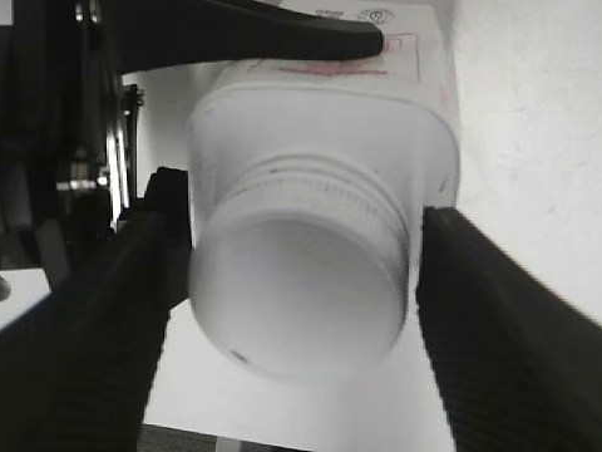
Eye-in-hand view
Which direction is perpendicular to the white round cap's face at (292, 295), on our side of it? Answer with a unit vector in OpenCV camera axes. (-0.16, 0.50, -0.85)
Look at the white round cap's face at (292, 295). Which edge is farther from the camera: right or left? Left.
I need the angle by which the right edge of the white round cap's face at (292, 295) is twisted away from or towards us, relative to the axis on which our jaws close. 11 degrees towards.
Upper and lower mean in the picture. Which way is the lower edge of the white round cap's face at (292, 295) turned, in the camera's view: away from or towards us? Away.
